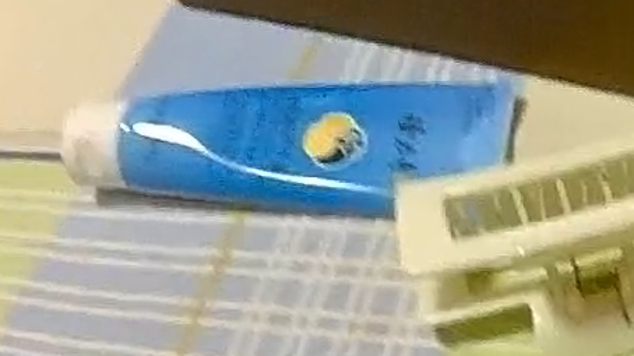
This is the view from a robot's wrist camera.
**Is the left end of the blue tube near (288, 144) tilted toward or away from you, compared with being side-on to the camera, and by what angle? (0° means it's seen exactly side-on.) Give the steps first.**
Ends: left (63, 152); right (514, 142)
Axis, right to left (right, down, forward): x=-0.98, y=0.01, z=0.21
Result: away by 15°

